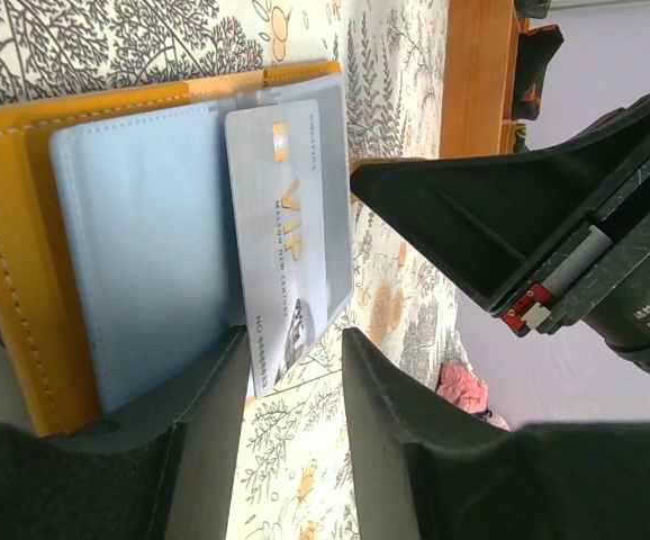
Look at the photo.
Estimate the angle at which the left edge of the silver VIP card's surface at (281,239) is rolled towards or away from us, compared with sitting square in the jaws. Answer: Towards by 64°
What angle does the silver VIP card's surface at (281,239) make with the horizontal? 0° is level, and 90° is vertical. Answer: 0°
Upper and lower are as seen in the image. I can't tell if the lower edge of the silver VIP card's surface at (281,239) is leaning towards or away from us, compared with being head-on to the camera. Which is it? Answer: Away
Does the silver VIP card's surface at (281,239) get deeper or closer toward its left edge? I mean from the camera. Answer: Closer
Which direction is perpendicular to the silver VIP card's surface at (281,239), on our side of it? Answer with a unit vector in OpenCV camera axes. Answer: x=0.91, y=0.12, z=-0.39
